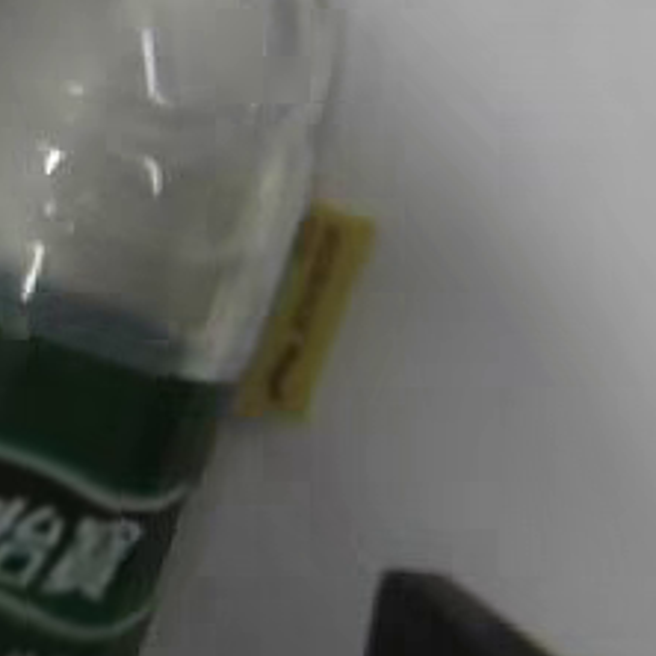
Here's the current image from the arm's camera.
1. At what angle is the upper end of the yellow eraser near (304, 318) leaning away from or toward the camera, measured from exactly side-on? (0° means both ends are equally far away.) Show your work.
Ends: upper (345, 211); lower (263, 424)
Axis, lower to upper (right, down, forward): [0.35, -0.93, -0.08]
Result: 4° toward
